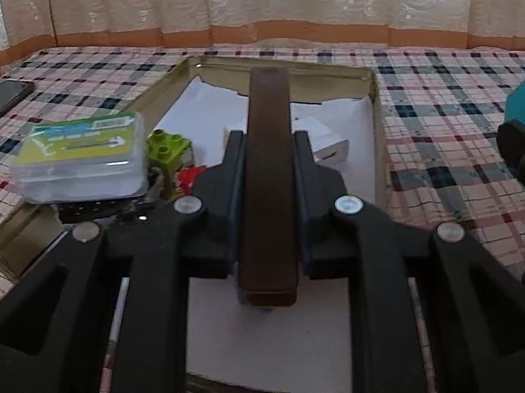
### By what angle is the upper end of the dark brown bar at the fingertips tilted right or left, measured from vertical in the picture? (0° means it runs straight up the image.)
0 degrees.

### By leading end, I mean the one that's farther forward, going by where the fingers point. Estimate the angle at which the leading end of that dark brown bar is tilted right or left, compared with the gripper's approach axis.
Right by 1 degree.

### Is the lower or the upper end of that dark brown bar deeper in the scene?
Upper.

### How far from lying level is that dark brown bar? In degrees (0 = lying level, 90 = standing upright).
15 degrees.

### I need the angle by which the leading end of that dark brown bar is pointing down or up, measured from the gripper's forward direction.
Up by 22 degrees.

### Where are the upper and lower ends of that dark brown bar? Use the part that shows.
(269, 67) and (267, 306)

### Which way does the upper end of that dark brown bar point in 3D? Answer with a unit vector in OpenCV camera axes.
(0.02, -0.88, 0.48)

